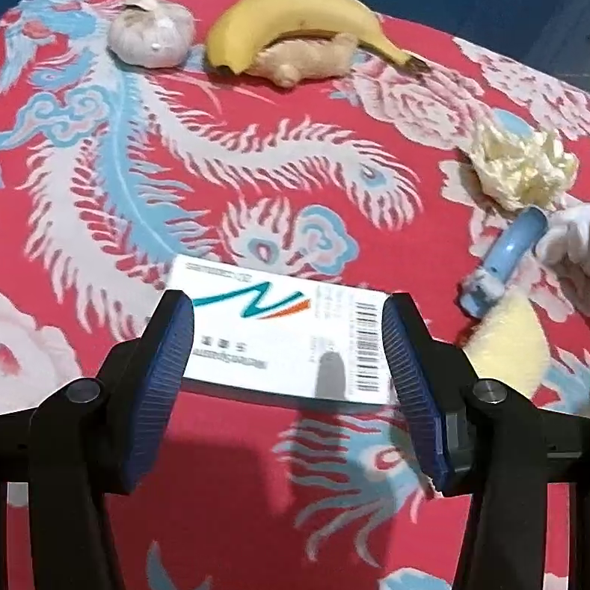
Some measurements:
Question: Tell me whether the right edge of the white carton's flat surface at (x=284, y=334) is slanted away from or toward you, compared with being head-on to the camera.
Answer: away from me

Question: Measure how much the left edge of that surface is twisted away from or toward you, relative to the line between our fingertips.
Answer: 13° toward me

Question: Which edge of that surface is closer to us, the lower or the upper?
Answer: the lower edge

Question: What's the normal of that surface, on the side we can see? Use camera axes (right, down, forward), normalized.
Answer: (0.24, -0.42, -0.88)

